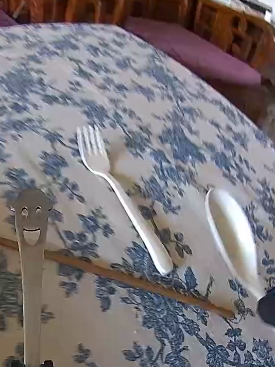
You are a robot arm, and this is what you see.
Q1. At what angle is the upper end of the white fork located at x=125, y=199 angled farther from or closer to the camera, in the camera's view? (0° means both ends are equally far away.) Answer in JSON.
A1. {"direction": "farther", "degrees": 38}

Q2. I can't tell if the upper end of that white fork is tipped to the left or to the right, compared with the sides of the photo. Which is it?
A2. Left.

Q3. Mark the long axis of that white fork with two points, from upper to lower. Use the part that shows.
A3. x=75, y=130 and x=169, y=272

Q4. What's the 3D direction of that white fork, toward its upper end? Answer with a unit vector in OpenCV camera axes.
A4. (-0.47, -0.65, 0.60)

